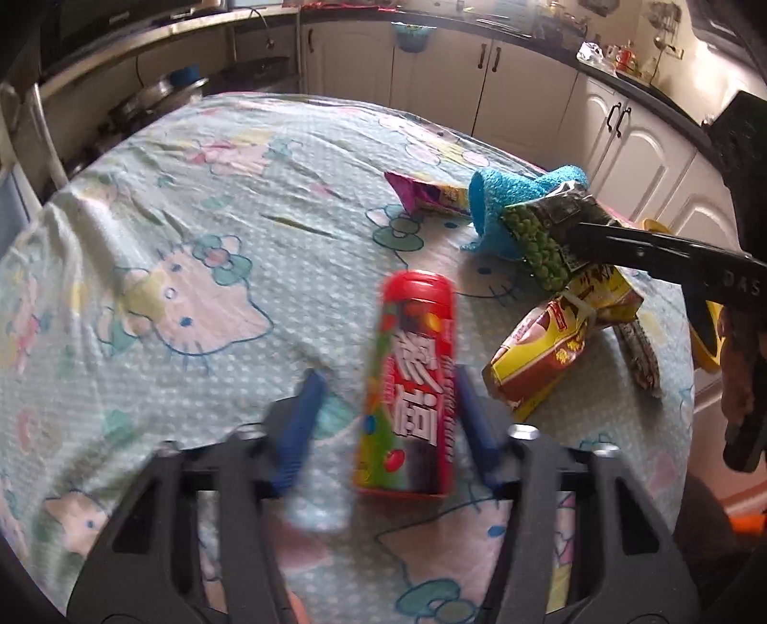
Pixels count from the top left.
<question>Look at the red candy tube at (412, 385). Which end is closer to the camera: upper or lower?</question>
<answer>Lower</answer>
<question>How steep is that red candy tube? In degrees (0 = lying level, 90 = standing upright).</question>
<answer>1°</answer>
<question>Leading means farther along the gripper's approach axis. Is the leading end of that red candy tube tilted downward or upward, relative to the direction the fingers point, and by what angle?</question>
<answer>Up by 41°</answer>
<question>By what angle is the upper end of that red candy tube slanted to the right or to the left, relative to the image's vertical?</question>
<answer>Right by 5°</answer>
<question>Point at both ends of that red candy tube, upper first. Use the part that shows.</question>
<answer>(421, 270) and (400, 497)</answer>
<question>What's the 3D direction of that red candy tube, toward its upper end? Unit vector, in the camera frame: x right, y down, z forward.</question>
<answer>[0.12, -0.84, 0.53]</answer>
